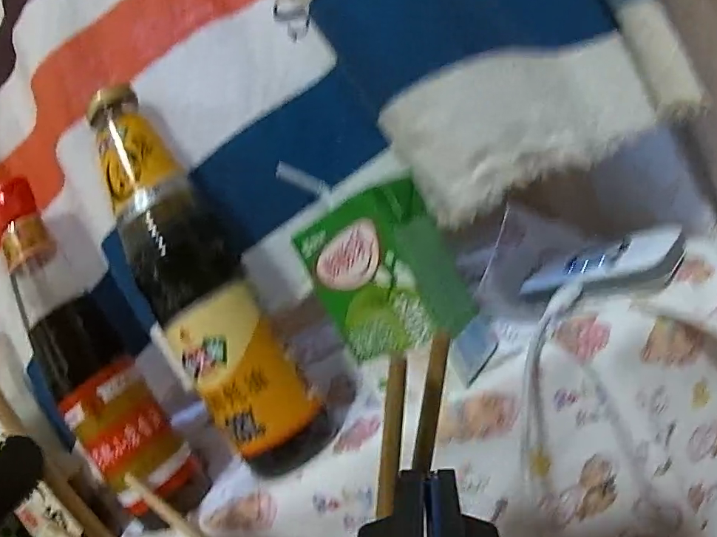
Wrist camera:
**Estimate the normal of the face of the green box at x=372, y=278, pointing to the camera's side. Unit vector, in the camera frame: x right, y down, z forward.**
[-0.59, 0.31, -0.74]

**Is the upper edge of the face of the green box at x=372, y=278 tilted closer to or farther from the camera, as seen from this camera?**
Closer

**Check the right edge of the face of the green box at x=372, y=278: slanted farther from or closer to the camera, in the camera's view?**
Closer

